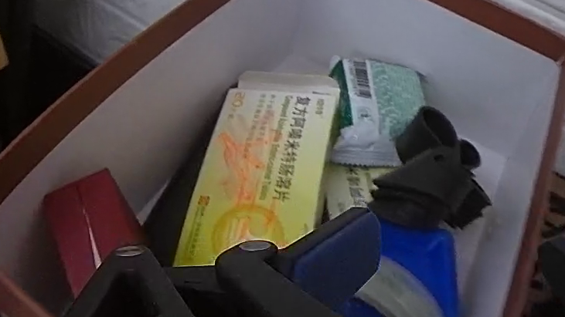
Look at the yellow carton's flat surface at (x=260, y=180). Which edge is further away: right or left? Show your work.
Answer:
Normal (right, down, forward): x=-0.16, y=-0.63, z=-0.76
Result: The left edge
